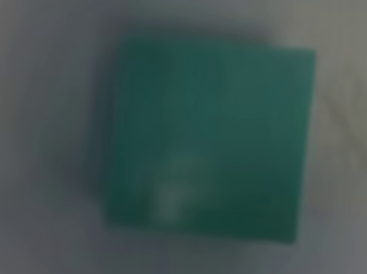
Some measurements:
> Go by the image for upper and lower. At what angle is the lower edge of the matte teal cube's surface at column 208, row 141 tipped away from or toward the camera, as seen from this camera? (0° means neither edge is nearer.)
2 deg away from the camera
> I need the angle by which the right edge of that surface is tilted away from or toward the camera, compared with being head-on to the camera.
4 deg away from the camera
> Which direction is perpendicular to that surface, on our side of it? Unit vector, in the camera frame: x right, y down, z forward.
[0.05, 0.02, -1.00]
